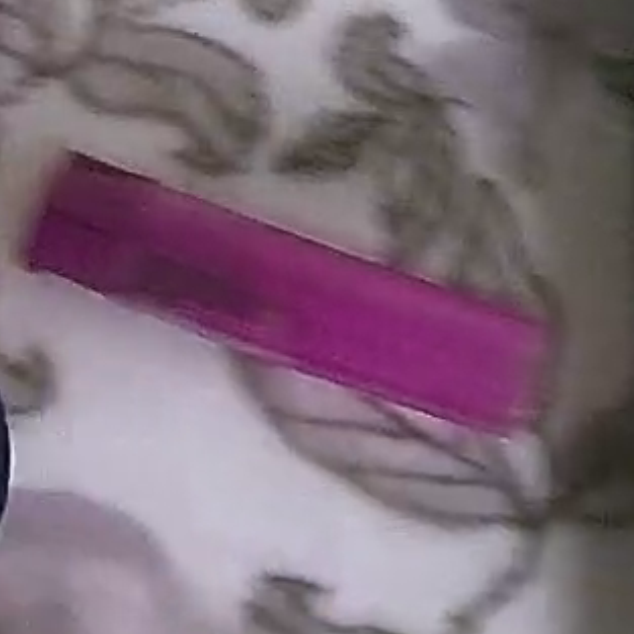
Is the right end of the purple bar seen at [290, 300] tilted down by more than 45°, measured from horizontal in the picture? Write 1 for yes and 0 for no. 0
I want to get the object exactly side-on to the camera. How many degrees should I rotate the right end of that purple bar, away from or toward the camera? Turn it away from the camera by 3°.
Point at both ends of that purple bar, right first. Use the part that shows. [541, 390] and [42, 199]
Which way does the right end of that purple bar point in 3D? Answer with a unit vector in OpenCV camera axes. (0.94, 0.35, -0.02)
